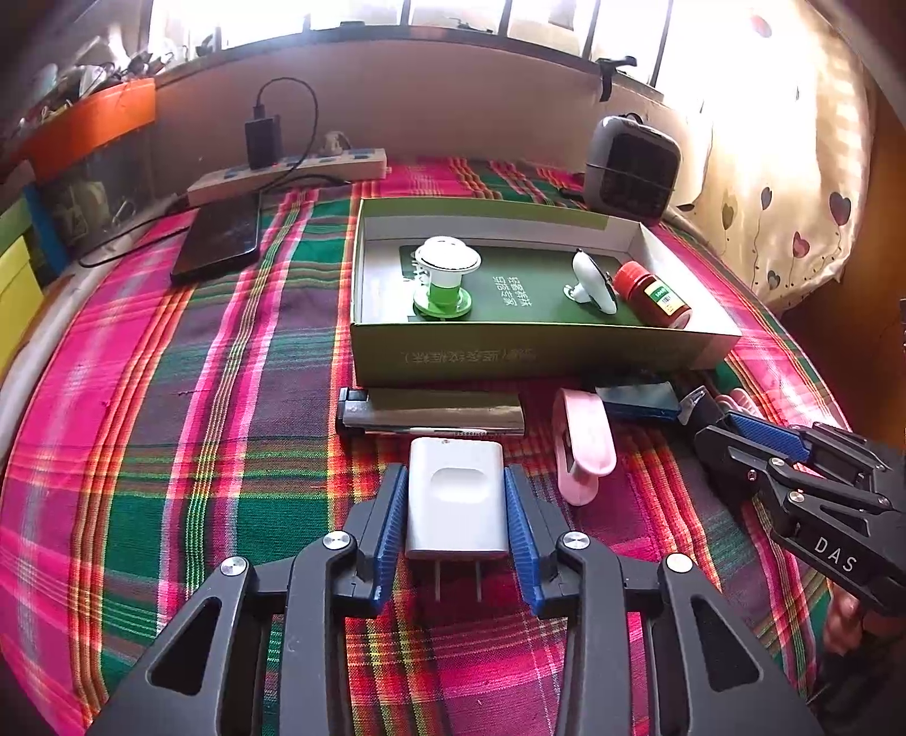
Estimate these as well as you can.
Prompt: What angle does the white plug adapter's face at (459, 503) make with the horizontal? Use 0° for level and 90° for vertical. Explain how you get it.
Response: Normal (right, down, forward): x=0.10, y=-0.62, z=-0.78
Up: x=0.12, y=-0.67, z=-0.73
Result: 4 deg

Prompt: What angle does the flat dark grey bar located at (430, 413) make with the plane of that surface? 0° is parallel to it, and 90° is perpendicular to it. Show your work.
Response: Ends: right (524, 413); left (337, 412)
Axis, left to right (right, down, forward): x=0.99, y=0.02, z=0.14
Other normal: x=0.10, y=-0.62, z=-0.78
Result: 1 deg

